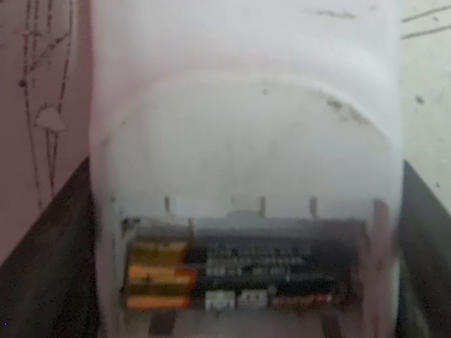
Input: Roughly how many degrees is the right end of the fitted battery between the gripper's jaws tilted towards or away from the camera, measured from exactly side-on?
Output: towards by 2 degrees
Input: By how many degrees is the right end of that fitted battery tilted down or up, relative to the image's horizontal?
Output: up by 1 degree
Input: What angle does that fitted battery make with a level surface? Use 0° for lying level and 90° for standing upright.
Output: 0 degrees
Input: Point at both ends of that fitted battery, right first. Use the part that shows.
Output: 358,273 and 124,279
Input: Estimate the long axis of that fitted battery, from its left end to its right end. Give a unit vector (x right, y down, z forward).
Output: [1.00, -0.01, -0.06]
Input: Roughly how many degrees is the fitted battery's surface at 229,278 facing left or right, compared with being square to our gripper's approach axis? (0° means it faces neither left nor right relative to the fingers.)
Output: left by 1 degree
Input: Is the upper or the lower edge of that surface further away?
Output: lower
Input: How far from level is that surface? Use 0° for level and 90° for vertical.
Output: 5 degrees
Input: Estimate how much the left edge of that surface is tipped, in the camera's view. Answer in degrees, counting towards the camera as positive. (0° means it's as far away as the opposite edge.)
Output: -2
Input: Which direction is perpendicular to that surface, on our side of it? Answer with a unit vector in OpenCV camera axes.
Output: [-0.05, 0.47, -0.88]
